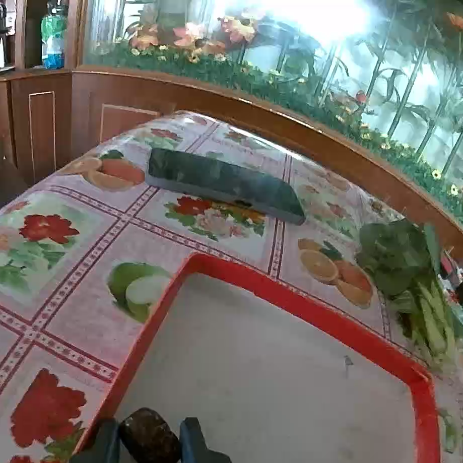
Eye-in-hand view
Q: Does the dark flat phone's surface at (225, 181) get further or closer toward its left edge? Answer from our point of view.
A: closer
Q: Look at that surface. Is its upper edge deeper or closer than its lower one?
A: deeper
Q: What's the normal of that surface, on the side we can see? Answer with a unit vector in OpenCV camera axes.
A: [0.35, -0.75, -0.56]
